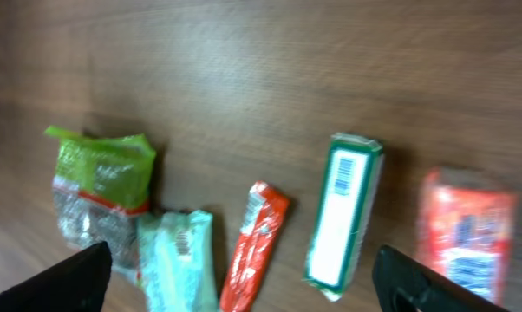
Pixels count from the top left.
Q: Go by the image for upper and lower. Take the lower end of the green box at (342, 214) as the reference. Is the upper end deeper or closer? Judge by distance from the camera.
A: Closer.
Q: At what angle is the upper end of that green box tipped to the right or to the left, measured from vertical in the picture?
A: 12° right.
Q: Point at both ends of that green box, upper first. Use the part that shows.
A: (360, 136) and (324, 298)
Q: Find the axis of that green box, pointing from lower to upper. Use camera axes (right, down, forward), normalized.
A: (0.13, -0.96, -0.23)
